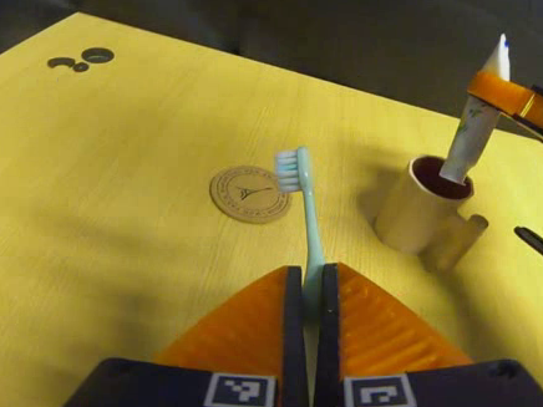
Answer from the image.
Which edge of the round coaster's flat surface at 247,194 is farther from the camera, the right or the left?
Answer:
The right edge
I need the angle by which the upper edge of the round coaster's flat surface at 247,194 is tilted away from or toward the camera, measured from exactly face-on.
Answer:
40 deg away from the camera
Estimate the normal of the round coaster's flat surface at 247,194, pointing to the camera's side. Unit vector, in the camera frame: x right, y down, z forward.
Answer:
[0.21, -0.62, -0.75]
